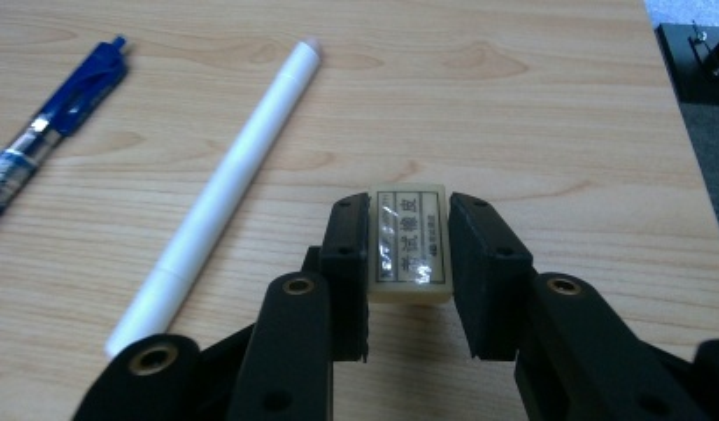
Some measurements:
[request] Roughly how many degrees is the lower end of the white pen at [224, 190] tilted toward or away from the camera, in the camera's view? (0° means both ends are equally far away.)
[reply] 26° toward.
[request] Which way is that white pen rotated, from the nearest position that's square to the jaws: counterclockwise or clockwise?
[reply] Clockwise.
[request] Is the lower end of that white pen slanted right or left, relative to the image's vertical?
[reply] Left.
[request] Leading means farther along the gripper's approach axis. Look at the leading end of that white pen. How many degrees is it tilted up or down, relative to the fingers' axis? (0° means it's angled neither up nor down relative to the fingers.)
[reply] 43° up.
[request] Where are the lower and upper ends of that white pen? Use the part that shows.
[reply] [121, 360] and [315, 40]
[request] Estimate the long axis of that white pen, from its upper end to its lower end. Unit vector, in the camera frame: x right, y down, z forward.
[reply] x=-0.33, y=0.83, z=-0.45
